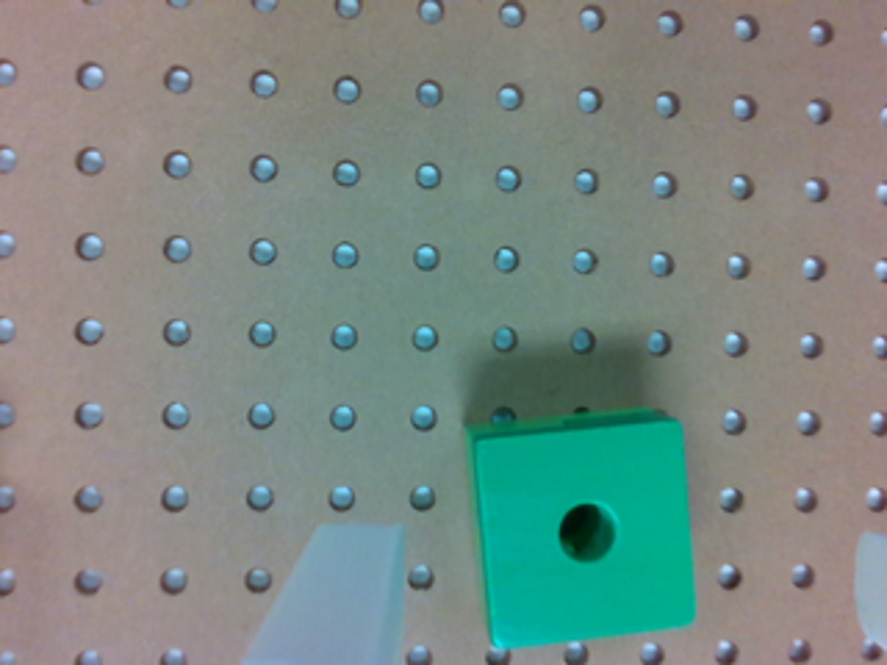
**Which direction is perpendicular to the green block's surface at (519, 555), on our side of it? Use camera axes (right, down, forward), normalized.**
(0.11, 0.04, -0.99)

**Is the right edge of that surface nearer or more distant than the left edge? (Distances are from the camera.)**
More distant.

